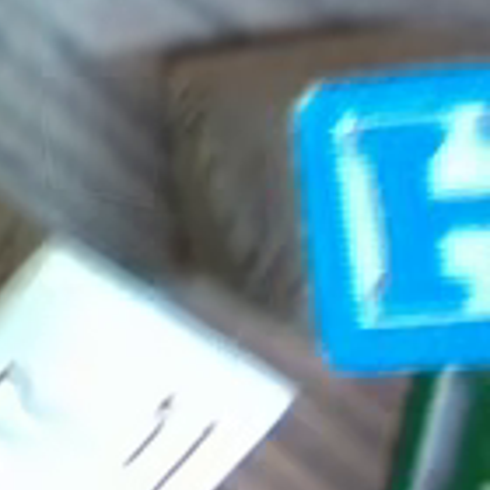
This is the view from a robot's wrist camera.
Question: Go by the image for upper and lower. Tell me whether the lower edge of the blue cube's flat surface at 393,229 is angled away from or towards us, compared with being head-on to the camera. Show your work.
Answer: Normal (right, down, forward): (0.41, 0.23, -0.88)
Result: Away.

